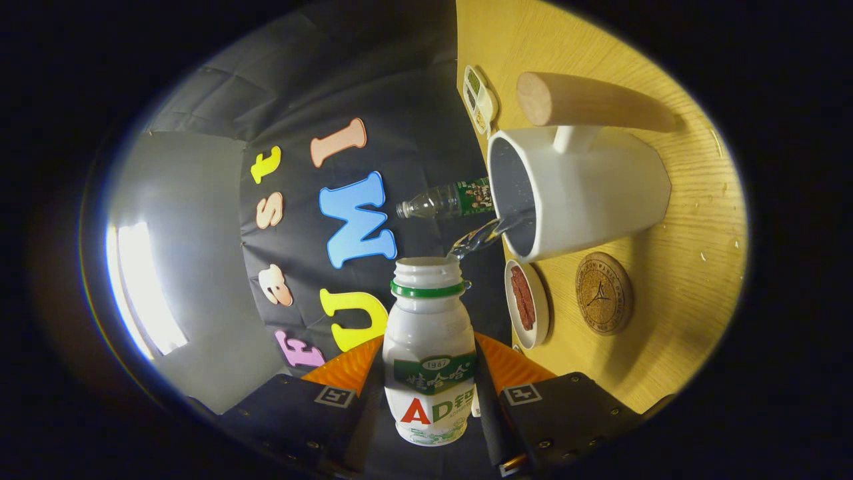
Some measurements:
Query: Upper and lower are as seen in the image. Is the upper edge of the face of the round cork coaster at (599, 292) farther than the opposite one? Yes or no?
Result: no
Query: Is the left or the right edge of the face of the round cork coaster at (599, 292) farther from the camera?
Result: the left edge
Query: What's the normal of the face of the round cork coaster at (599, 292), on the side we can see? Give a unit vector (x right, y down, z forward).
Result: (-0.98, 0.16, 0.08)
